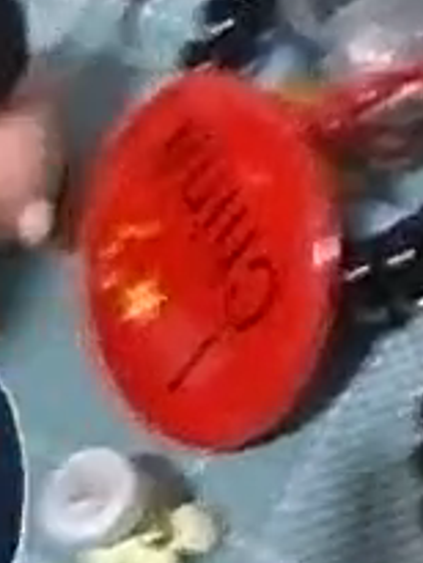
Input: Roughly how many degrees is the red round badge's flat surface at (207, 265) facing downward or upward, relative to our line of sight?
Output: 2 deg upward.
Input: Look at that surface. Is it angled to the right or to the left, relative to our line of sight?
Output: To the left.
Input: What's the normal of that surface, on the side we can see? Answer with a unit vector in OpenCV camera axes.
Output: [-0.73, -0.02, -0.68]
